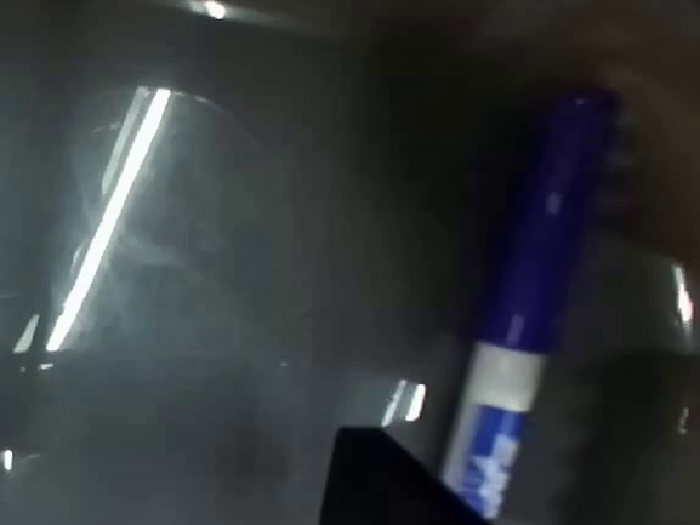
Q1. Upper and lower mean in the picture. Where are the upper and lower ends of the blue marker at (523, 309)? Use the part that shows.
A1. (588, 90) and (463, 510)

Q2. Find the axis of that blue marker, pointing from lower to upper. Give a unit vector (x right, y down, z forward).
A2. x=0.21, y=-0.98, z=0.00

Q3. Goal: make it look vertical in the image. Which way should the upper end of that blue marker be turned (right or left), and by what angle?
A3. Turn it left by 17°.

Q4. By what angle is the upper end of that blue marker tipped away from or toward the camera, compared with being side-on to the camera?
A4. Toward by 1°.

